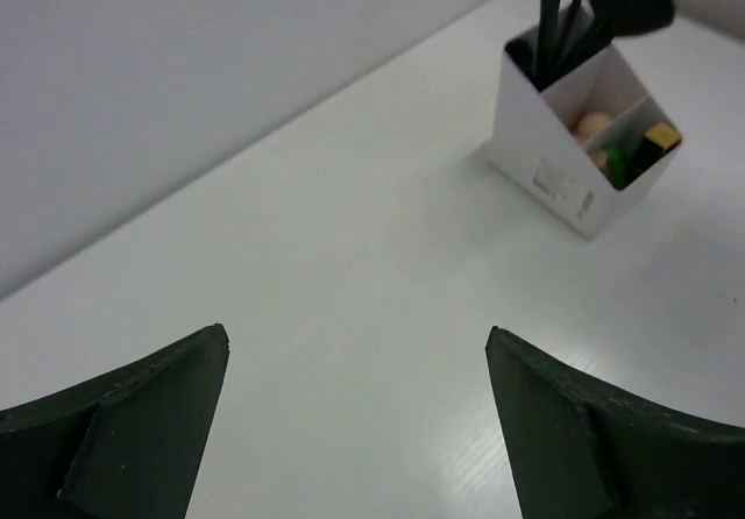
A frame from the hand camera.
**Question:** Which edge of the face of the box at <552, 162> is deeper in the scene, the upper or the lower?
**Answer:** the lower edge

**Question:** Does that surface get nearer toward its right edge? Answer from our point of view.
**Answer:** yes

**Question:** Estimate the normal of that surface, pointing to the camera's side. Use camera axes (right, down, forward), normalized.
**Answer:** [-0.79, 0.57, -0.23]

